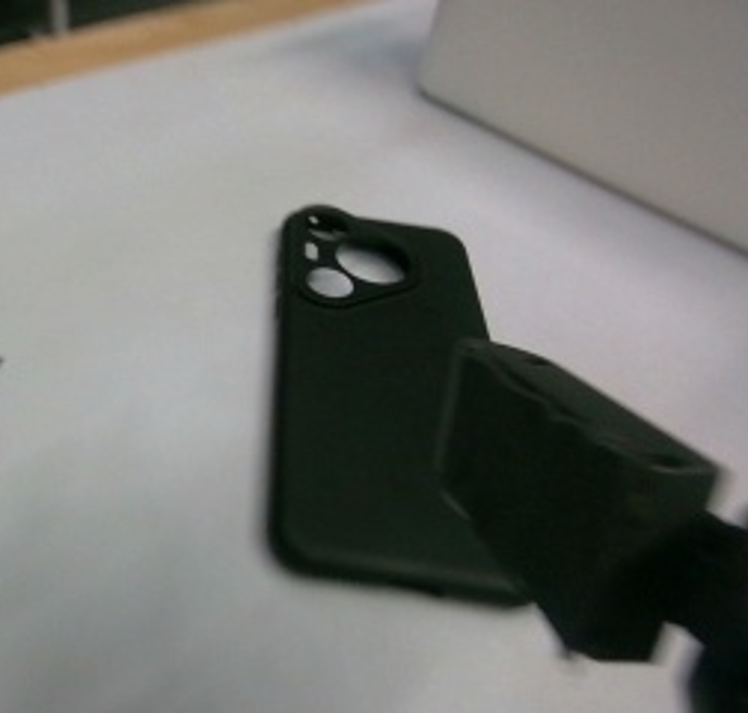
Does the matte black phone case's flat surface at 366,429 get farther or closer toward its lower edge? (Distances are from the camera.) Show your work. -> Normal (right, down, forward): [0.31, -0.66, -0.68]
Result: closer
